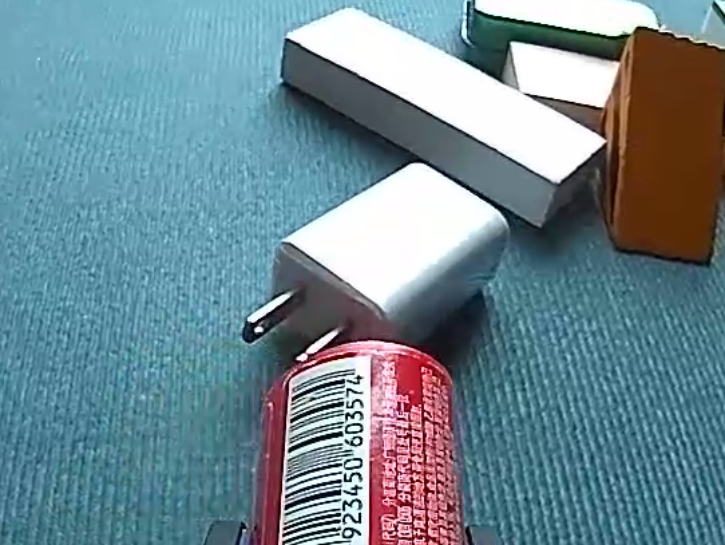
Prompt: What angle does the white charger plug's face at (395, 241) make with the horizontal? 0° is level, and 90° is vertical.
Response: 2°.

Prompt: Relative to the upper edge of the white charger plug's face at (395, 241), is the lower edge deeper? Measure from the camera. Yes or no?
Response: No.

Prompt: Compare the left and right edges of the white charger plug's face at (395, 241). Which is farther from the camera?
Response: The right edge.

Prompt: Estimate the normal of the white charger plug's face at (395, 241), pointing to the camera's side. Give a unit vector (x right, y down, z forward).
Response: x=0.14, y=-0.71, z=-0.69

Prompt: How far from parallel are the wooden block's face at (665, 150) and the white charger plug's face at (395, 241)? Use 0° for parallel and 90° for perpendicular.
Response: 47°.

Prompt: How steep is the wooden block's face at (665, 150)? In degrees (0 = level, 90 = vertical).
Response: 46°.

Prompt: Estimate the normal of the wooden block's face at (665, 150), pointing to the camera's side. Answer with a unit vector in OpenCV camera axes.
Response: x=0.05, y=0.02, z=-1.00

